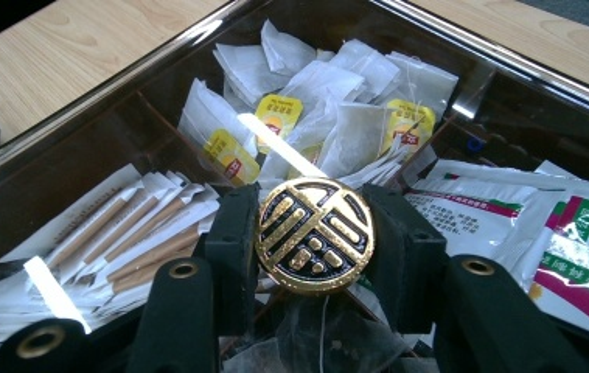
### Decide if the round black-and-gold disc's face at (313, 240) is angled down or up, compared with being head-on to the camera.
up

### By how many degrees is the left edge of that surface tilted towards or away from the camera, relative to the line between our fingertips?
6 degrees away

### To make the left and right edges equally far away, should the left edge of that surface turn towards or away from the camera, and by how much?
0 degrees

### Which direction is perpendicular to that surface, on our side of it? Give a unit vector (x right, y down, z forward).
[-0.05, -0.42, -0.91]

